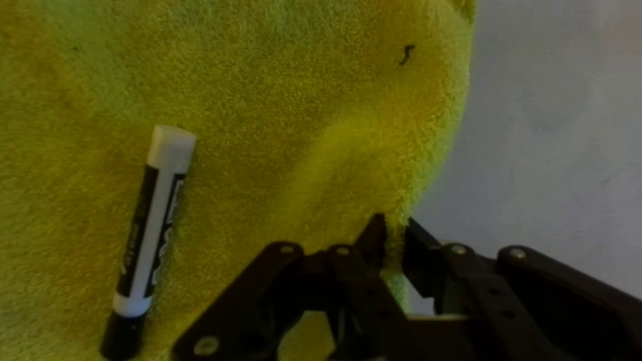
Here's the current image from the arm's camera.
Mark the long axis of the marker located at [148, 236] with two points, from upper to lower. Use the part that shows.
[177, 128] and [115, 360]

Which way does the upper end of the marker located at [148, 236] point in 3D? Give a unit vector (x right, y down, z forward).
x=0.31, y=-0.94, z=-0.12

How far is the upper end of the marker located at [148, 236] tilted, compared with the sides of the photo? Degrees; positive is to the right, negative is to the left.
15

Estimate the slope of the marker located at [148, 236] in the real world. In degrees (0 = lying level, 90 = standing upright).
3 degrees

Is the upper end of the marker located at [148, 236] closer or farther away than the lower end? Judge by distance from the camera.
closer

